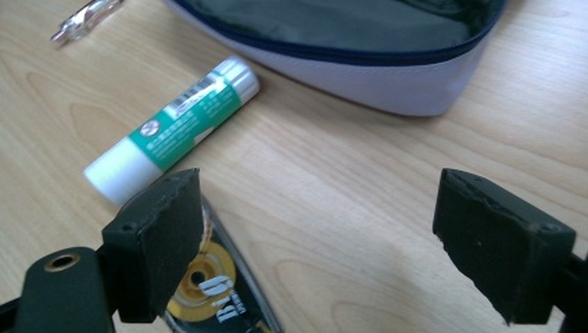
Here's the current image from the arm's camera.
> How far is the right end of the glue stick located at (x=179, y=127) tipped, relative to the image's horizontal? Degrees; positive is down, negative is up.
-39
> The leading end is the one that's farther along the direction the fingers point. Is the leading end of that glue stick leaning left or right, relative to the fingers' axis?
right
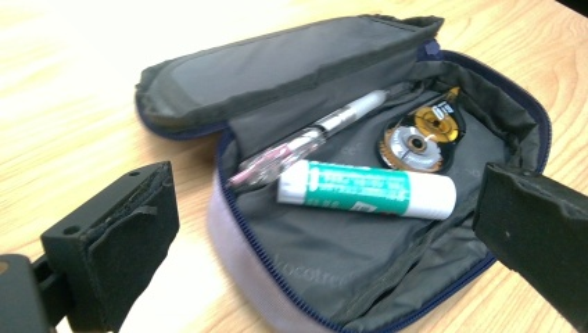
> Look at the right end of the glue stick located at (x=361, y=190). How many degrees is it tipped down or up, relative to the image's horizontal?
7° down
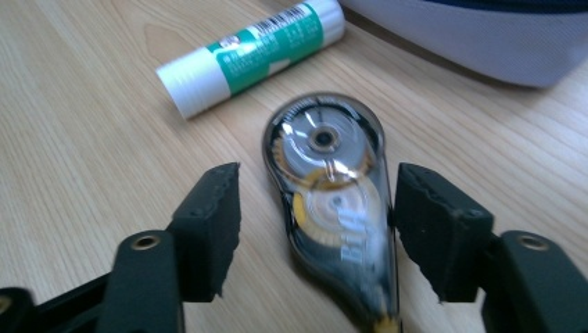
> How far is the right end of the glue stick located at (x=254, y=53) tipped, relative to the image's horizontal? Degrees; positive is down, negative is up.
-25
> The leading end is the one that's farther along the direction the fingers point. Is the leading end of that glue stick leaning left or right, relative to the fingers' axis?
right
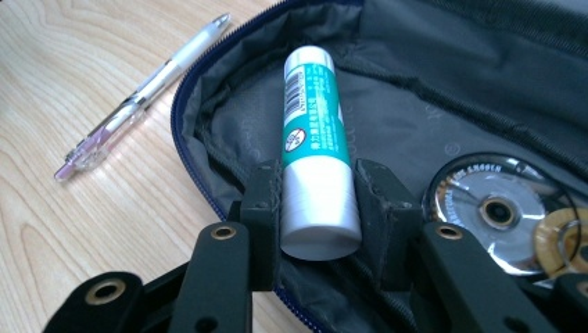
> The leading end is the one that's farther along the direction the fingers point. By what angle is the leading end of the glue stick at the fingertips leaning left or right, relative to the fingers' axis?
2° left
